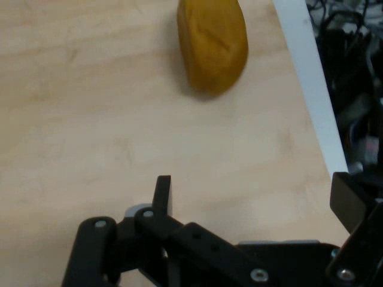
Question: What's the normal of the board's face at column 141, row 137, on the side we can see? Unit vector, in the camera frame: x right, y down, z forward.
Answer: x=0.04, y=-0.28, z=-0.96

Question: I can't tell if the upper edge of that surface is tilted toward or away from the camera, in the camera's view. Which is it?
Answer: away from the camera

